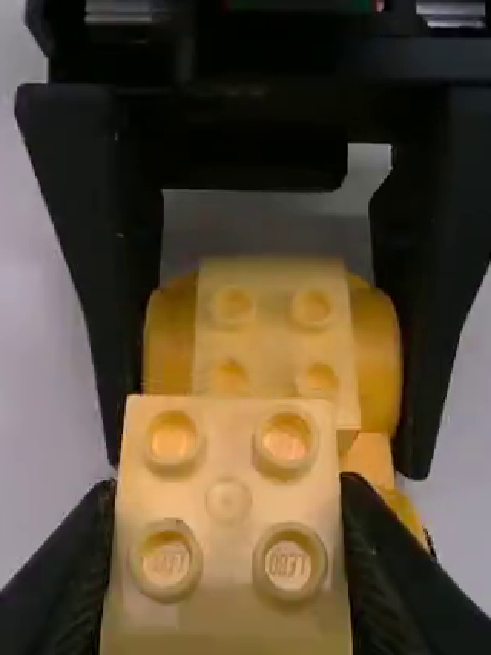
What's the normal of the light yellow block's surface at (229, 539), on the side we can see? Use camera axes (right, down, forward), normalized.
[0.01, -0.43, -0.90]

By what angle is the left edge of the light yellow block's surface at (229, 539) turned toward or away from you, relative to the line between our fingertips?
Away from me by 1 deg.

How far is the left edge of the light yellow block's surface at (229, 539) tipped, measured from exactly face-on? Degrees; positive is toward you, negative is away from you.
-1

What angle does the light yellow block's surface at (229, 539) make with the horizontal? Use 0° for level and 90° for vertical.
3 deg.

